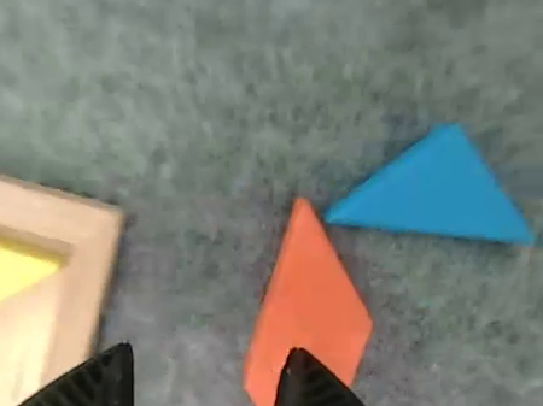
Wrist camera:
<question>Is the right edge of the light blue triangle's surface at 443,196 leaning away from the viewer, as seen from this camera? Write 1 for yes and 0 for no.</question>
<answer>1</answer>
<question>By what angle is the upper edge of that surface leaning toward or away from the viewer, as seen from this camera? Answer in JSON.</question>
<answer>{"direction": "toward", "degrees": 5}</answer>
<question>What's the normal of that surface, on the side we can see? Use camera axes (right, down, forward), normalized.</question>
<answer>x=0.16, y=0.08, z=-0.98</answer>
